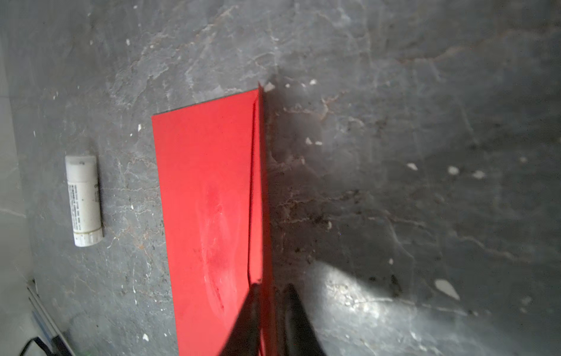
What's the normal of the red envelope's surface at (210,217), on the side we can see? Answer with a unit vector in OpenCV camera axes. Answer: (-0.47, 0.12, -0.88)
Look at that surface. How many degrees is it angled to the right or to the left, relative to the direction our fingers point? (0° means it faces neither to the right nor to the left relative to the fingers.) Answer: to the left by 32 degrees
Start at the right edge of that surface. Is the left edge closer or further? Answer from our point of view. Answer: further
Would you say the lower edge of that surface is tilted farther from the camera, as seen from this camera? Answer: yes
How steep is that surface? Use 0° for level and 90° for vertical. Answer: 1 degree
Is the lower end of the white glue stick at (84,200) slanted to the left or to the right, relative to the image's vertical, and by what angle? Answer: to the right by 3 degrees
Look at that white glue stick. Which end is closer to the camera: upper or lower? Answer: the upper end
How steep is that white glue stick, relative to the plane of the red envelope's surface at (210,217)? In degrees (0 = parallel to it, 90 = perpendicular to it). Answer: 2 degrees
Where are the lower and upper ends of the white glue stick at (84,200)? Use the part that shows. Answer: (87,246) and (82,154)
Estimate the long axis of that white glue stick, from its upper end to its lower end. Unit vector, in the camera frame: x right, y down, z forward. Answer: (-0.10, 0.99, 0.14)
